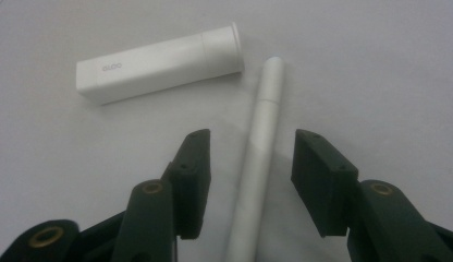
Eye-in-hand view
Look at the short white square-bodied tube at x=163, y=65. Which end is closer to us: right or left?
right
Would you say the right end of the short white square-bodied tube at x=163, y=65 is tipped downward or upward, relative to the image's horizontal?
up
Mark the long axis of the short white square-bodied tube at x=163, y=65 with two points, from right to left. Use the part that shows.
x=241, y=45 and x=76, y=88
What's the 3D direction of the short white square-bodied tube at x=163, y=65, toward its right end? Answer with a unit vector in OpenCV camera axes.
[0.97, -0.23, -0.07]
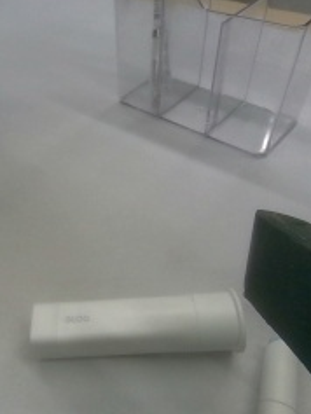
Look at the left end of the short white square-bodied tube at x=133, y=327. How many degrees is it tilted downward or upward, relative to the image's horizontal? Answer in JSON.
{"direction": "down", "degrees": 3}
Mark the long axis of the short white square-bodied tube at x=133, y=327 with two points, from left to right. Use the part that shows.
x=30, y=332 and x=244, y=321
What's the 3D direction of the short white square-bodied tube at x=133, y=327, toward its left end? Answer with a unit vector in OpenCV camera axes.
[-0.99, 0.08, -0.10]
